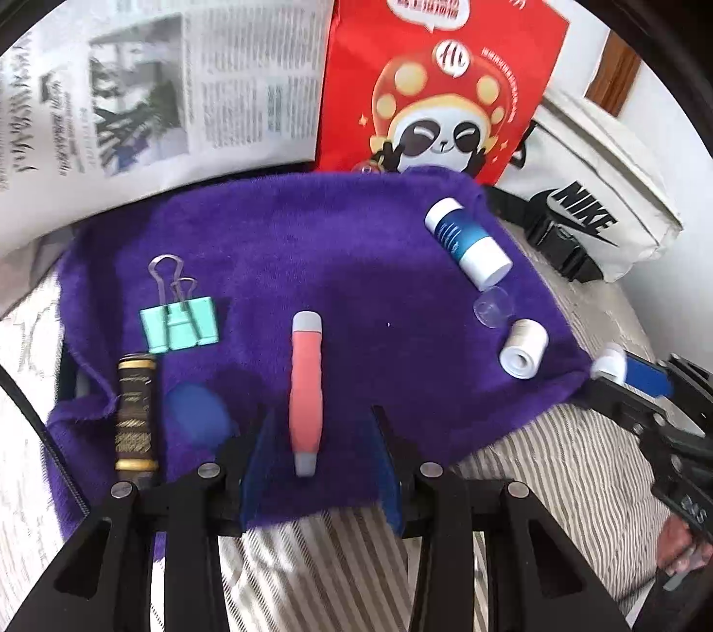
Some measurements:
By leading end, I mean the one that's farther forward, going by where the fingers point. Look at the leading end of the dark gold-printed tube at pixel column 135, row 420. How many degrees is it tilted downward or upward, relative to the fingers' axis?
47 deg up
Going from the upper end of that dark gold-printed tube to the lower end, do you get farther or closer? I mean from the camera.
closer
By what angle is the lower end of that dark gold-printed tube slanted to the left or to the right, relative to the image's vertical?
1 deg left
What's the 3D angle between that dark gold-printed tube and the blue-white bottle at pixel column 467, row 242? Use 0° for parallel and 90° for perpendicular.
16 deg
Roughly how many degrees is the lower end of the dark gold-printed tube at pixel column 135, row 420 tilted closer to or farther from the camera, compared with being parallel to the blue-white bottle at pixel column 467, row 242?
6 deg farther
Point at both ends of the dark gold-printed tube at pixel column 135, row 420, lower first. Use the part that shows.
column 137, row 488 and column 139, row 352
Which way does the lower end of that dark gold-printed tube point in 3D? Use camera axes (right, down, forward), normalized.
(0.23, 0.84, -0.49)
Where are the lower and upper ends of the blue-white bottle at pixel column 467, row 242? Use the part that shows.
column 499, row 282 and column 433, row 205
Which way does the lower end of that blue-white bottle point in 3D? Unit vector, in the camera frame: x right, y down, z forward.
(0.48, 0.79, -0.38)
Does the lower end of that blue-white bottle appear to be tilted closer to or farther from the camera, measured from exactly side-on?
closer
